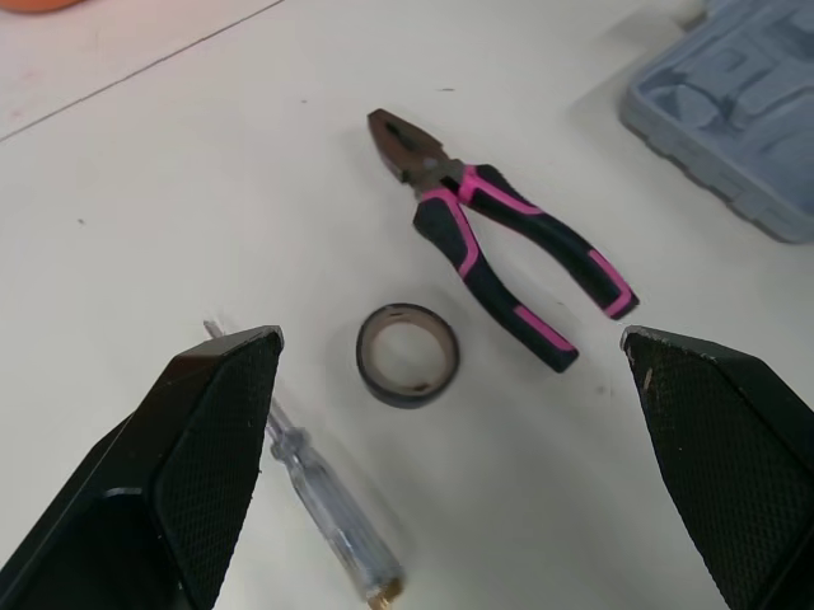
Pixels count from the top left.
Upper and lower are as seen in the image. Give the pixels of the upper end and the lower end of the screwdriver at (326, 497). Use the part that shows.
(263, 402) and (394, 601)

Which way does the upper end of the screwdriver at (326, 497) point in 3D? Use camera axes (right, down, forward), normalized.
[-0.61, -0.69, 0.39]

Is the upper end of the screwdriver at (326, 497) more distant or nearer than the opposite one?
more distant

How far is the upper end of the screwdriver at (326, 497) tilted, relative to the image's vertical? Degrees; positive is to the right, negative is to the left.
-33

